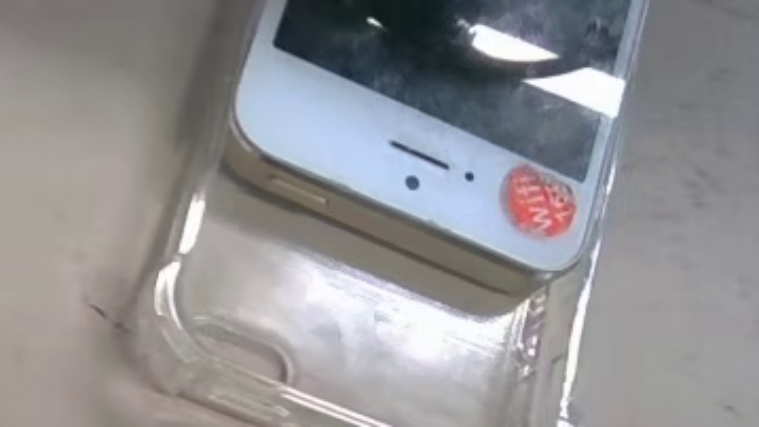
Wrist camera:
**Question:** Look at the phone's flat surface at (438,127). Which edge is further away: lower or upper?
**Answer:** the upper edge

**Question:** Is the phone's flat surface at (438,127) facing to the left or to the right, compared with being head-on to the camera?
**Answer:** to the right

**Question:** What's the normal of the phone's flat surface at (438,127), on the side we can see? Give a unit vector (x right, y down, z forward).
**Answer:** [0.43, -0.46, -0.78]

